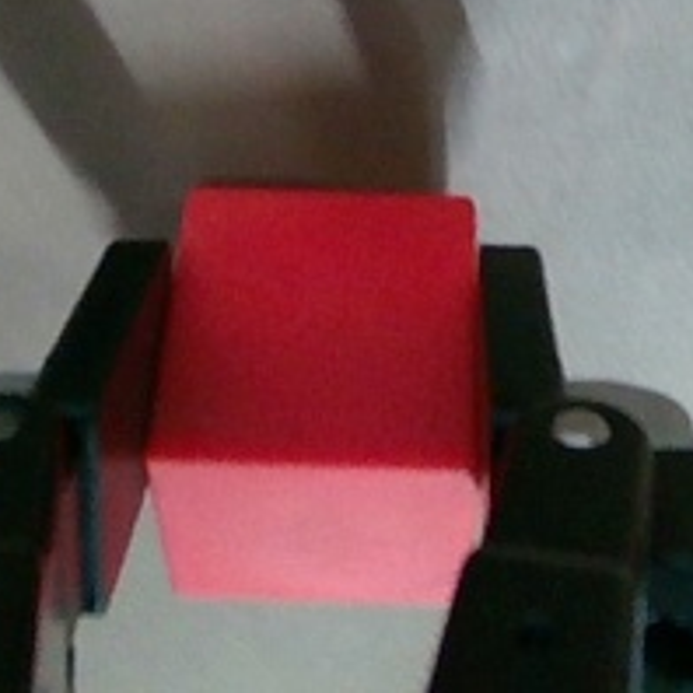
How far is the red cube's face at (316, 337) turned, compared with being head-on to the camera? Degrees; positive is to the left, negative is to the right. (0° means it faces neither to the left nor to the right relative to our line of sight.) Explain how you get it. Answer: Normal (right, down, forward): x=-0.01, y=-0.48, z=-0.88
Result: 2
